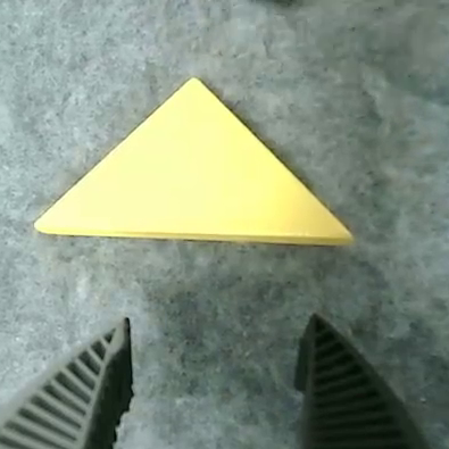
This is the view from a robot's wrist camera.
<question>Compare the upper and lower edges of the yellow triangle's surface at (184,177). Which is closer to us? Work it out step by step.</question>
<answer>Normal (right, down, forward): x=-0.16, y=-0.24, z=-0.96
Result: lower</answer>
